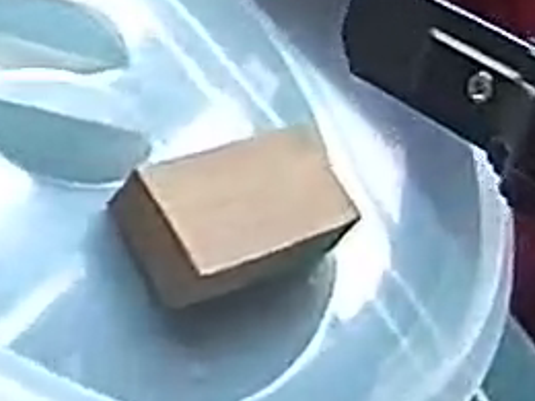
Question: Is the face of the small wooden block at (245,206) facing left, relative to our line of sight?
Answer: no

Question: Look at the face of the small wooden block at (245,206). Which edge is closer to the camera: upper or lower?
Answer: the lower edge

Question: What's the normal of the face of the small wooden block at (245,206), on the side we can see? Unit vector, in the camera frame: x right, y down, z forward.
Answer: [0.58, -0.57, -0.59]

